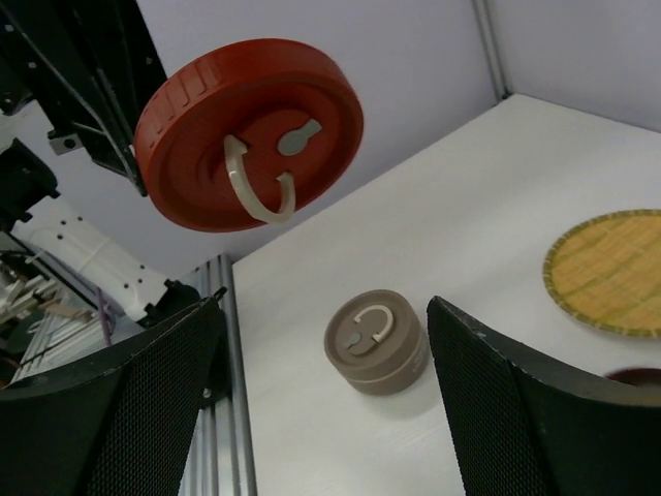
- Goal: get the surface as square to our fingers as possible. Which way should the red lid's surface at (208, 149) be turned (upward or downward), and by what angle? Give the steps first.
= Normal (right, down, forward): (0.40, 0.82, -0.40)
Fingers: (0.00, -0.76, 0.65)
Result: turn it 14 degrees up
